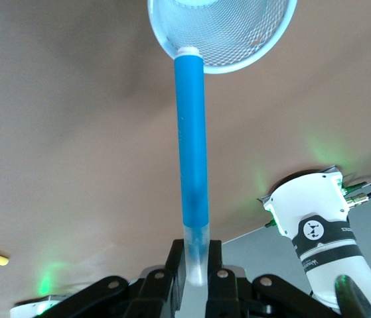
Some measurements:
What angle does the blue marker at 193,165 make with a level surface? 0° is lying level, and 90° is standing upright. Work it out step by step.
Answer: Ends: lower 199,285; upper 187,47
Axis, upper to lower (right, down, forward): (0.06, 0.98, 0.18)
Up: (0.13, 0.80, -0.59)
Result: 43 degrees
